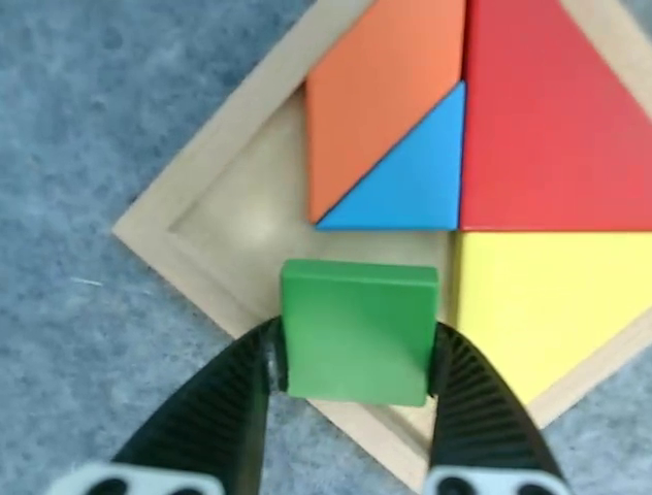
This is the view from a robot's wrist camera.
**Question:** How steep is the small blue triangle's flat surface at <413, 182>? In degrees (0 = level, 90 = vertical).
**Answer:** 2 degrees

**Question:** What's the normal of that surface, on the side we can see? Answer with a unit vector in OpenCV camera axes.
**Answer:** (-0.02, 0.27, -0.96)

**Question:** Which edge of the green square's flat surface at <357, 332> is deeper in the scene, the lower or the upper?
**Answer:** the lower edge

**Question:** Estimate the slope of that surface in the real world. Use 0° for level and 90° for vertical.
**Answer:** 8 degrees

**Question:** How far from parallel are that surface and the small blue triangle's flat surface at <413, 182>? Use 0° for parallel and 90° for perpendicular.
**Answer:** 10 degrees

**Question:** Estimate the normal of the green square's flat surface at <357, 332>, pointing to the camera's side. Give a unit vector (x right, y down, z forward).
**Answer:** (-0.14, 0.39, -0.91)

